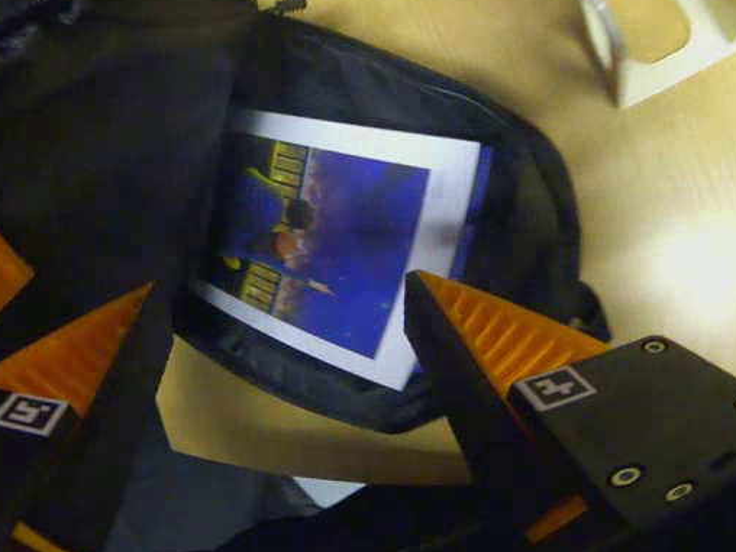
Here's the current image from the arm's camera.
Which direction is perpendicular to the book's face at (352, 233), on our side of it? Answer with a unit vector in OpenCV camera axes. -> (-0.48, 0.21, -0.85)
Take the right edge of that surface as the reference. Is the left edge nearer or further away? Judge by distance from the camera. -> further away
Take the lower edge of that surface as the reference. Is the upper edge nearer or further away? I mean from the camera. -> nearer
